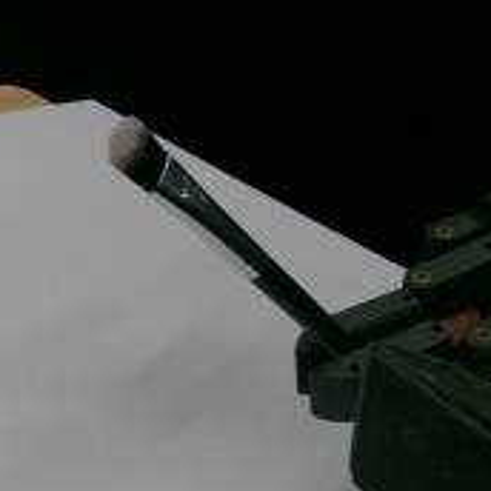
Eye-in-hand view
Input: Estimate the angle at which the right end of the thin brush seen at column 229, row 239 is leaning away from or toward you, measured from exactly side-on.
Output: away by 49°
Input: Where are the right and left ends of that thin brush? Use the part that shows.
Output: column 350, row 351 and column 111, row 132
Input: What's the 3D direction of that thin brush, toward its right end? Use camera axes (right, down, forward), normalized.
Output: x=0.49, y=0.48, z=0.73
